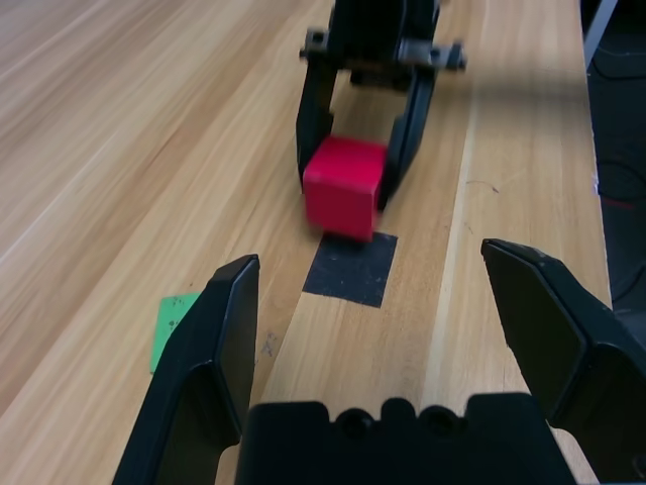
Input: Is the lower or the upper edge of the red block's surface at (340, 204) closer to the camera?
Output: The upper edge
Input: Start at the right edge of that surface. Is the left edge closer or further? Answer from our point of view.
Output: Further
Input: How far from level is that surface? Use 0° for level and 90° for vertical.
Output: 77 degrees
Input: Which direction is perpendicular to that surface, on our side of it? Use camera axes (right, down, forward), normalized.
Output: [-0.37, 0.62, -0.69]
